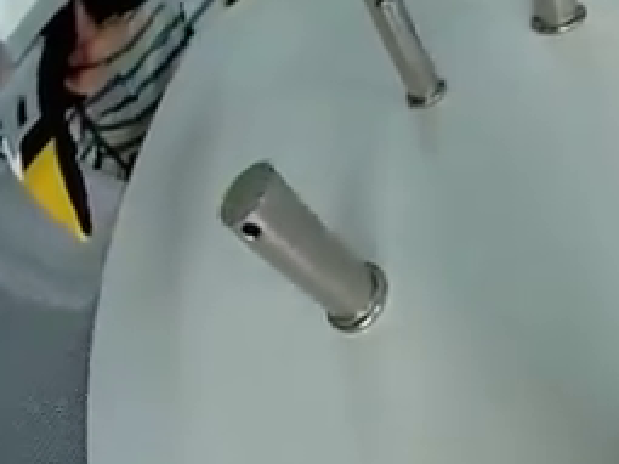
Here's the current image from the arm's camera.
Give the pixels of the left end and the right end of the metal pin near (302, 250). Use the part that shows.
(234, 180) and (376, 317)
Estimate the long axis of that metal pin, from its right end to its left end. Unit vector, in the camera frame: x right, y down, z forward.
[-0.57, -0.53, -0.63]
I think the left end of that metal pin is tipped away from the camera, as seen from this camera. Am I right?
No.
